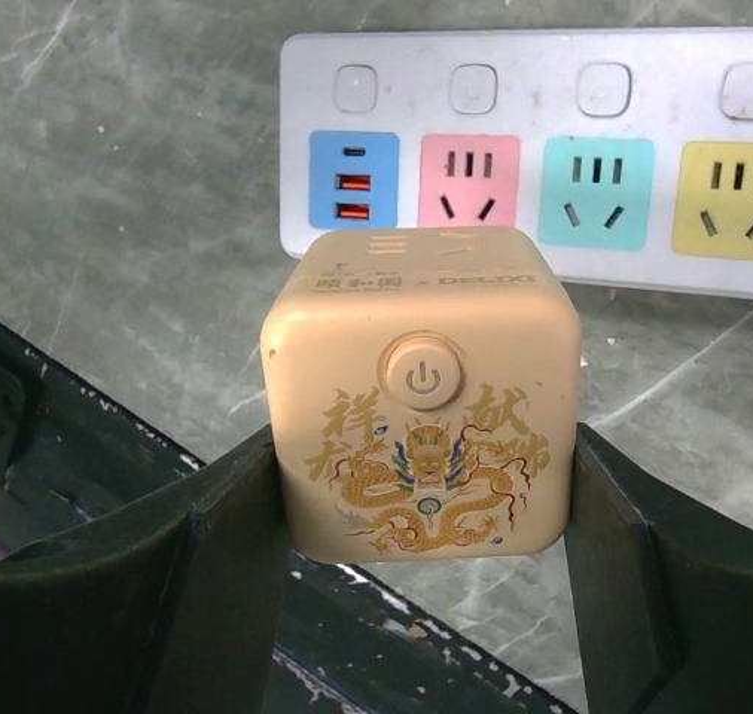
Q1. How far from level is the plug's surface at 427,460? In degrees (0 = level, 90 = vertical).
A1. 23 deg

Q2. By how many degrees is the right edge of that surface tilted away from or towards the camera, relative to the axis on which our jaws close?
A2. away by 4 deg

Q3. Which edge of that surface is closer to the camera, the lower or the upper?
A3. upper

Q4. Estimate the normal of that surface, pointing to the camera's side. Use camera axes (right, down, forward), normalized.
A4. x=-0.06, y=0.37, z=-0.93

